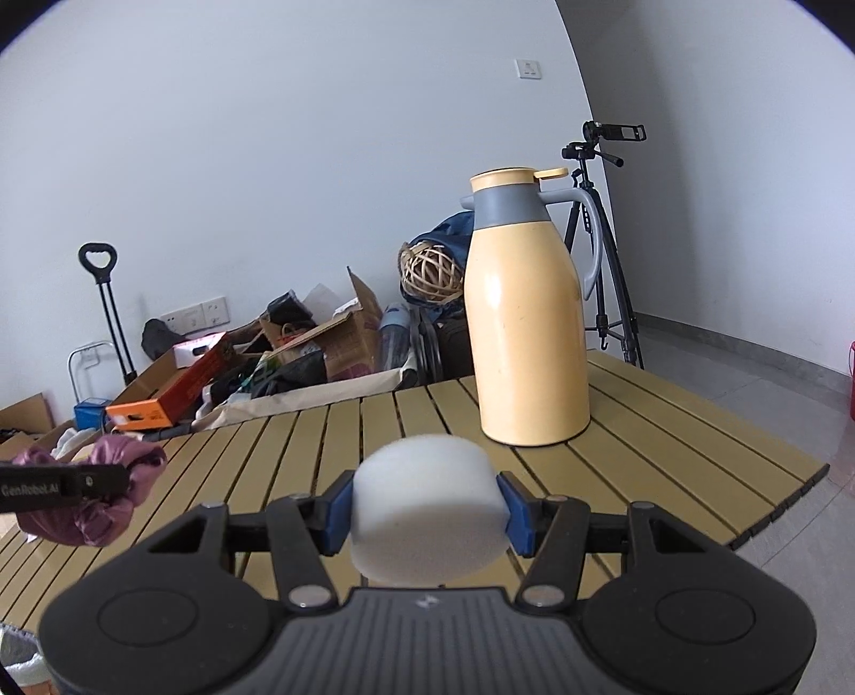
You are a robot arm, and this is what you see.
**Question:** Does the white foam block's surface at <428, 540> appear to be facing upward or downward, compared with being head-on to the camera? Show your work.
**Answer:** Normal (right, down, forward): [0.13, 0.31, -0.94]
Result: down

